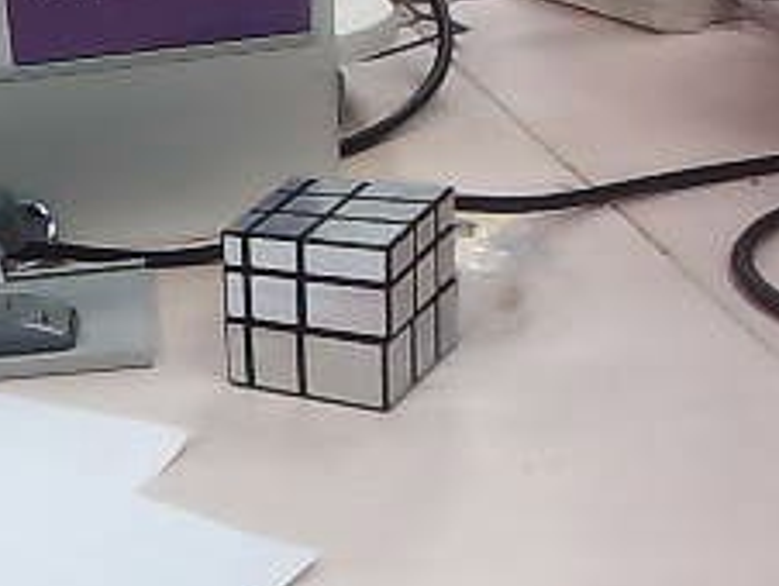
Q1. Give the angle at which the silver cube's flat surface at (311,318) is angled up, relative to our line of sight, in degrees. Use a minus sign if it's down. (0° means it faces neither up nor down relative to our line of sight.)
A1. -20

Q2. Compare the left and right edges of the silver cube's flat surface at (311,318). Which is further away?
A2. left

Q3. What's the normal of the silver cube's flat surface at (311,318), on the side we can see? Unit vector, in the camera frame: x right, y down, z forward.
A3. (-0.49, 0.27, -0.83)

